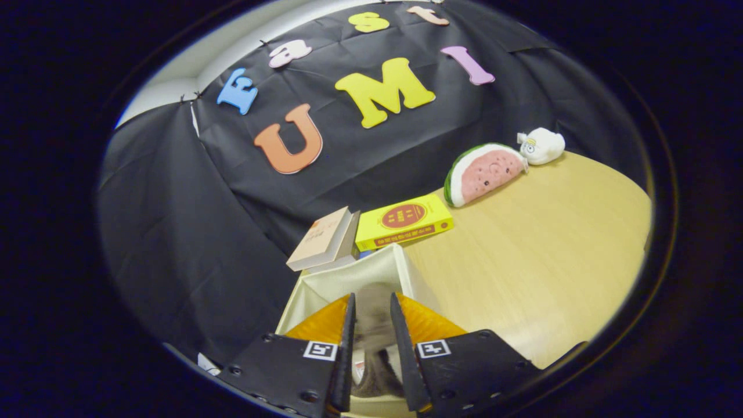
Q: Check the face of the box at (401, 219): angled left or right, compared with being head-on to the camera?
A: Left
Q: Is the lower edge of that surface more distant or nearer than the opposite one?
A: Nearer
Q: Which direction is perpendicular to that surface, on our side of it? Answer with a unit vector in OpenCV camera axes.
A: (-0.33, -0.82, -0.47)
